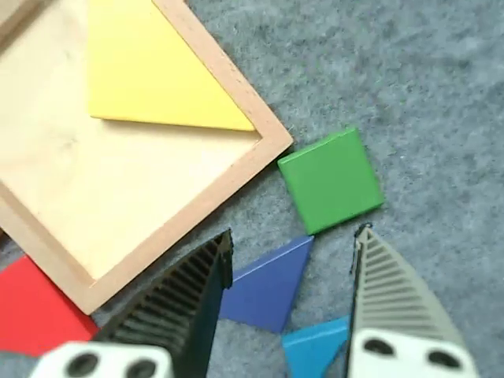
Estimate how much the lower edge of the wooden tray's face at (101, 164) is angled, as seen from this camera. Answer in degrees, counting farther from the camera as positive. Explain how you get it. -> Normal (right, down, forward): (0.00, 0.16, -0.99)
Result: 6
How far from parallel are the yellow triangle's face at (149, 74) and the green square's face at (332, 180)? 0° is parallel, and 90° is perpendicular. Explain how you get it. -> Normal (right, down, forward): (-0.03, 0.16, -0.99)
Other normal: (-0.04, 0.14, -0.99)
Result: 1°
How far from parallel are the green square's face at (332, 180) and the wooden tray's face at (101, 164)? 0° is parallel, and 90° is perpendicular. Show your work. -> Normal (right, down, forward): (-0.04, 0.14, -0.99)
Other normal: (0.00, 0.16, -0.99)
Result: 2°
